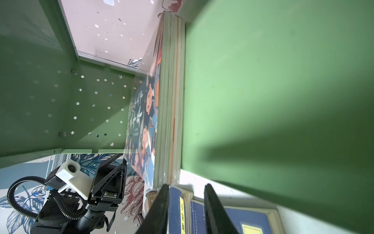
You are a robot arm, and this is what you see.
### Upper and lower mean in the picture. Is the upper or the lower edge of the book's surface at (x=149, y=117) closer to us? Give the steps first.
Normal (right, down, forward): (-0.86, -0.09, -0.50)
Result: the lower edge

